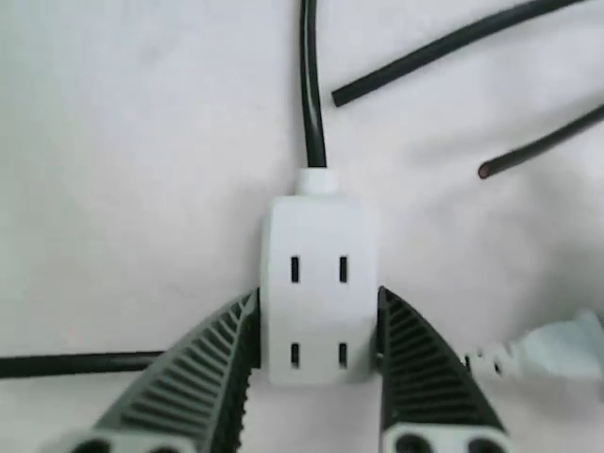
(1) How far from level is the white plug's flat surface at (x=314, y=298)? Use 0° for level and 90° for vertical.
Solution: 8 degrees
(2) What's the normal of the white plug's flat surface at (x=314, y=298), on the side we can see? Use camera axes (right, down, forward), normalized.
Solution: (-0.01, 0.00, -1.00)
